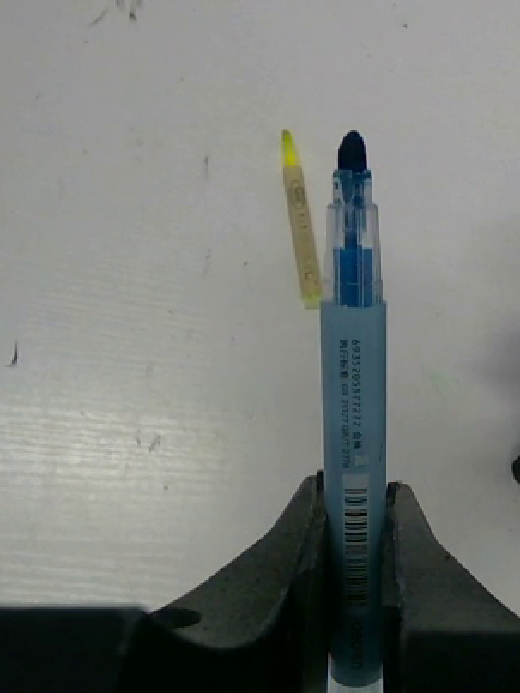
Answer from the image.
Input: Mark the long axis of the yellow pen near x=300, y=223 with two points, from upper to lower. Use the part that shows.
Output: x=285, y=131 and x=314, y=309
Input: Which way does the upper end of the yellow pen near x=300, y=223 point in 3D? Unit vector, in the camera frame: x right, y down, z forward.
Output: (-0.13, -0.95, 0.28)
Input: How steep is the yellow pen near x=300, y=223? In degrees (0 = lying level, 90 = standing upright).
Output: 1°
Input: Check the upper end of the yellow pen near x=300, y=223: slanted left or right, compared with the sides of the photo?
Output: left
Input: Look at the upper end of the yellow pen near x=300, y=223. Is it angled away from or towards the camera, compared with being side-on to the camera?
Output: away from the camera
